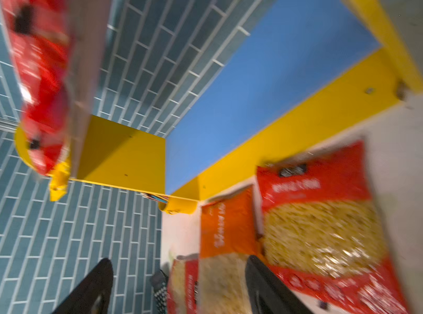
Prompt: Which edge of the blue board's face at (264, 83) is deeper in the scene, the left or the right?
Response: Left

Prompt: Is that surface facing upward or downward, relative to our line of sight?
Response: Up

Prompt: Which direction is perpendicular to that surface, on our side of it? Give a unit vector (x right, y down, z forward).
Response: [-0.76, -0.23, -0.61]

